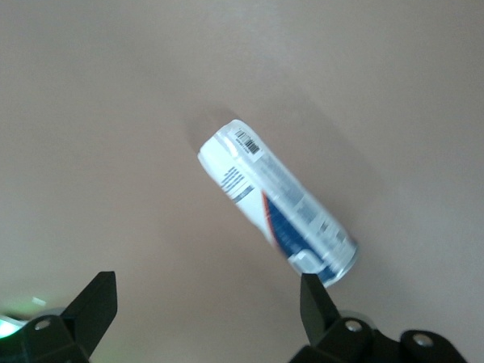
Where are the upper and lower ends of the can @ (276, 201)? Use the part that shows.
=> (215, 133) and (342, 277)
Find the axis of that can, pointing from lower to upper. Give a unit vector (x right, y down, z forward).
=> (-0.66, -0.75, -0.03)
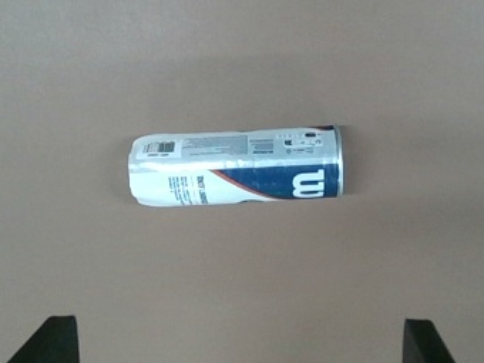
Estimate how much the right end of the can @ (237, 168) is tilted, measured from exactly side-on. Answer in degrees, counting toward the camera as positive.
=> 5
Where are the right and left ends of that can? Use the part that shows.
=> (343, 161) and (129, 174)
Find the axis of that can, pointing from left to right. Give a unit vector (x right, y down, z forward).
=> (1.00, -0.06, -0.07)
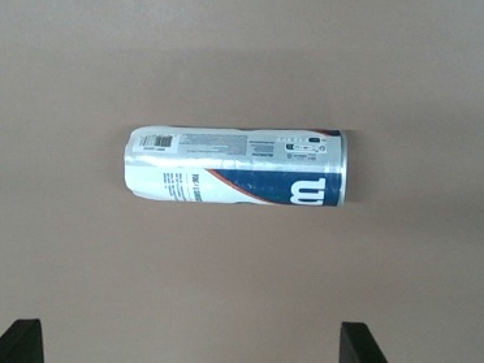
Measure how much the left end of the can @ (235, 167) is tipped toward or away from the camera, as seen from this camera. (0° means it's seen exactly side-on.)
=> away by 6 degrees
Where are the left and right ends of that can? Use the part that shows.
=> (125, 161) and (346, 172)
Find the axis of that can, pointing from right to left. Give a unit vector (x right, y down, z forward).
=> (-1.00, -0.05, 0.08)
